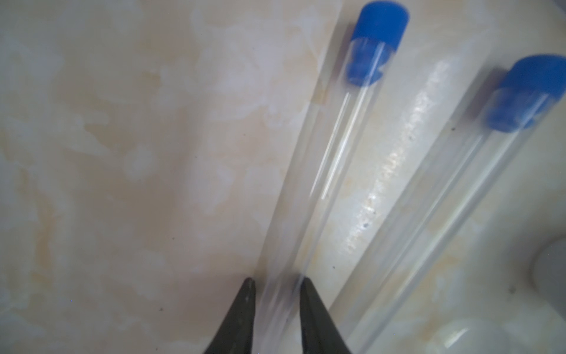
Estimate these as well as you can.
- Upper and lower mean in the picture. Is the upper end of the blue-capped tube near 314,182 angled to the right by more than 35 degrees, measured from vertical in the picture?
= No
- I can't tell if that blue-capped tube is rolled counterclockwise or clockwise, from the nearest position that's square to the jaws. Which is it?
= Clockwise
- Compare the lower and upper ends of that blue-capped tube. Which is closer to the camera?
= The upper end
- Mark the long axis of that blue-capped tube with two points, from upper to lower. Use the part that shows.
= 386,0 and 248,349
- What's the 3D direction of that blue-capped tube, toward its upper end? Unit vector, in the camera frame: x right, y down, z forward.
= x=0.34, y=-0.91, z=-0.24
